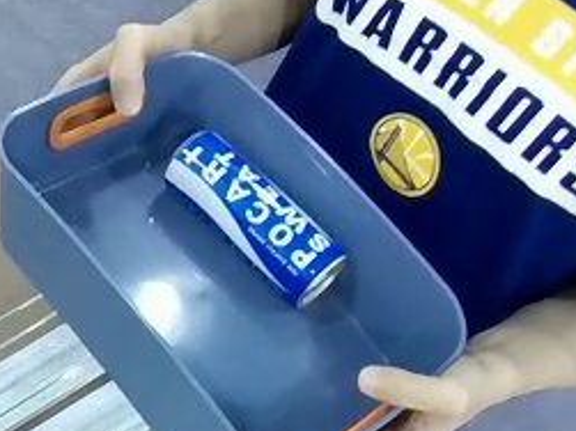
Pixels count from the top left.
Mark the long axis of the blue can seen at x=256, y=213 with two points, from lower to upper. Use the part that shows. x=325, y=288 and x=185, y=142
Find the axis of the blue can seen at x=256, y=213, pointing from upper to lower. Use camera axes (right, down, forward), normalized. (0.67, 0.71, -0.24)
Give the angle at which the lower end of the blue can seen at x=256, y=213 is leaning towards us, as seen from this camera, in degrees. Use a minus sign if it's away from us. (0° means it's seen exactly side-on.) 15
